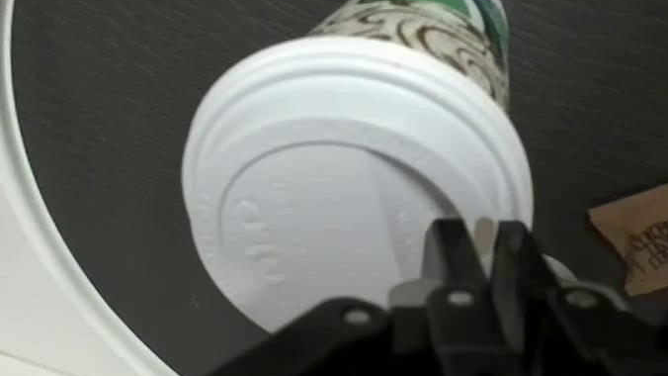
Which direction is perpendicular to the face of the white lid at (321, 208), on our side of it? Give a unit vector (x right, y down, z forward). (-0.19, 0.49, -0.85)
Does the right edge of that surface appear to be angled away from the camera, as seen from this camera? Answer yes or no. no
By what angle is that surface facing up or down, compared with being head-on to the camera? 32 degrees down
